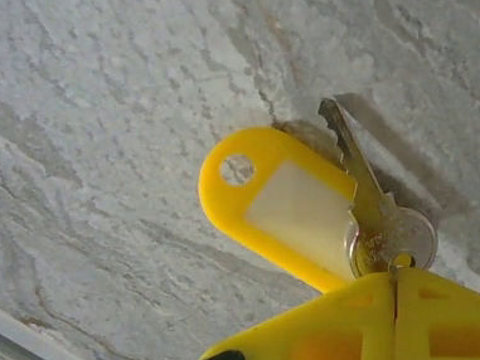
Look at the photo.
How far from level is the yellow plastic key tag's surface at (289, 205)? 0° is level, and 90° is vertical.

18 degrees

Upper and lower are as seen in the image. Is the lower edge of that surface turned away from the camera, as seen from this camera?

yes

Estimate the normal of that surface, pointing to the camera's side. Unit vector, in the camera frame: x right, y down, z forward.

x=-0.15, y=0.34, z=-0.93

